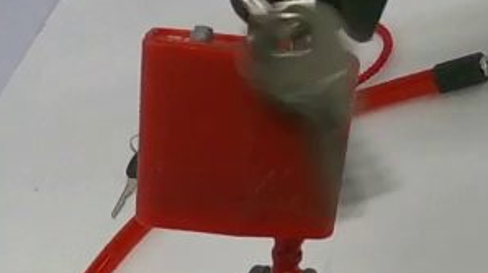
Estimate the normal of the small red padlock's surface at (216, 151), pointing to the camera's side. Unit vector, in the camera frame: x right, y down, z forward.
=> [-0.01, 0.20, -0.98]
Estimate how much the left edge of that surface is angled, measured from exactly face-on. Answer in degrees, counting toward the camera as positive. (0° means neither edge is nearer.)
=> -3
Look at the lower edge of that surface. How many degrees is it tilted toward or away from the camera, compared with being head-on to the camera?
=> 13° away
